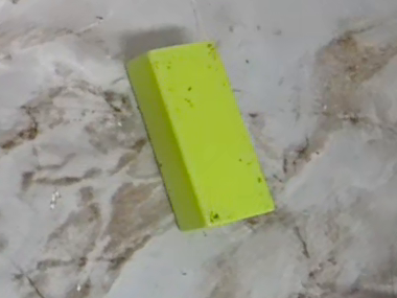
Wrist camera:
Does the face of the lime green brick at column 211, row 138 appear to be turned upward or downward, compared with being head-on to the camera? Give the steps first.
Normal (right, down, forward): (0.60, -0.22, -0.77)
Result: Up.
